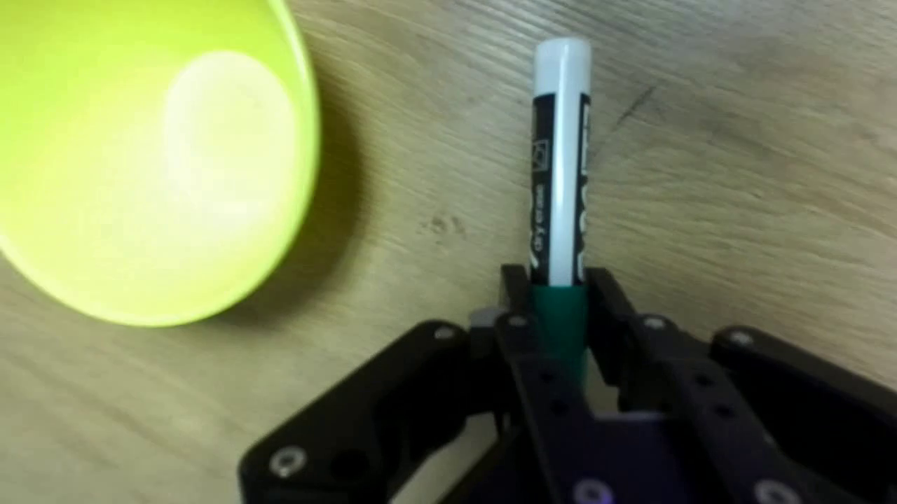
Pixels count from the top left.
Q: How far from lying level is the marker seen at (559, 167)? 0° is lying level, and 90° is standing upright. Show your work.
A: Ends: upper (564, 38); lower (554, 286)
Axis, lower to upper (right, down, forward): [0.04, -1.00, -0.01]
Up: [-0.20, 0.17, -0.96]
Result: 10°
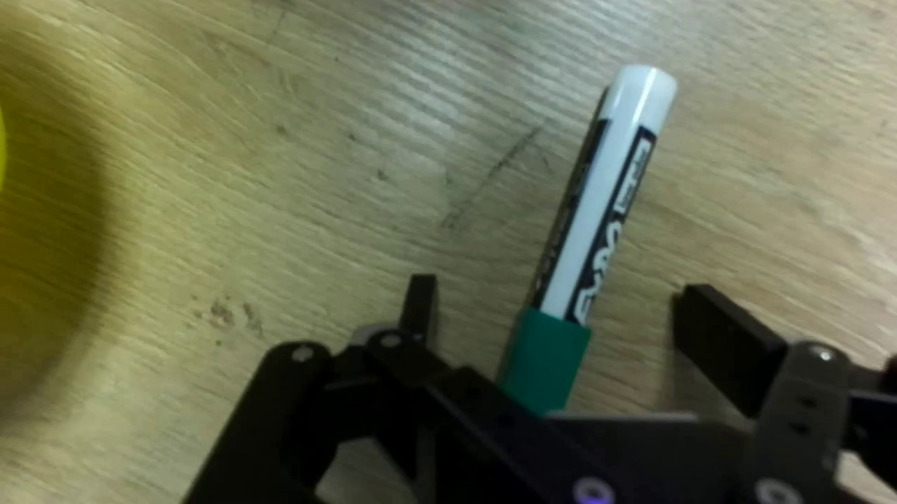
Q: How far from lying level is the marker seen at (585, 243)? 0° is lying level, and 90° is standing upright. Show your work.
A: Ends: upper (646, 65); lower (528, 409)
Axis, lower to upper (right, down, forward): [0.31, -0.95, -0.04]
Up: [-0.04, 0.00, -1.00]
Result: 2°
